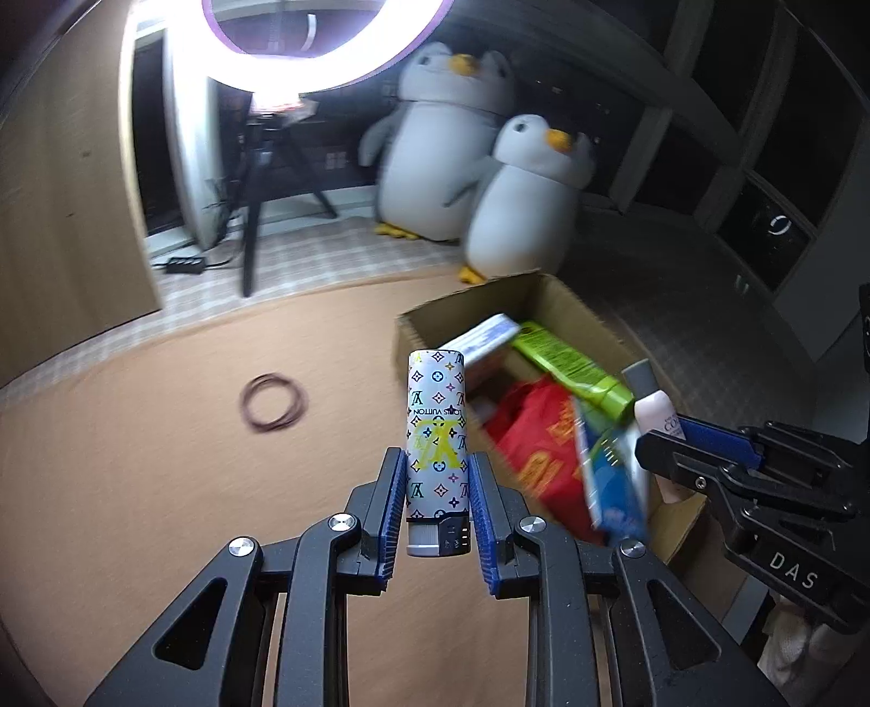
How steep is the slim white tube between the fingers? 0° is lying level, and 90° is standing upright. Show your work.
Ends: lower x=438, y=556; upper x=435, y=349
Axis, upper to lower (right, down, forward): (0.01, 0.88, -0.48)
Up: (0.17, -0.63, -0.76)
Result: 11°
